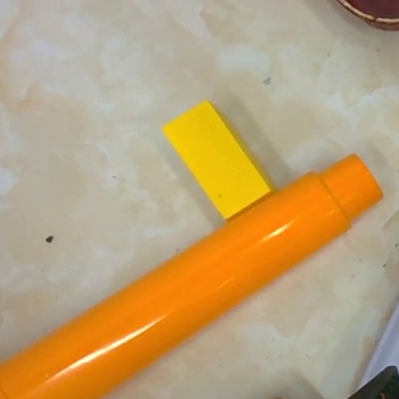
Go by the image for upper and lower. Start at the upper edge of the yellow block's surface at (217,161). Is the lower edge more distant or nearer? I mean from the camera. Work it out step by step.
Normal (right, down, forward): x=-0.39, y=-0.22, z=-0.89
Result: Nearer
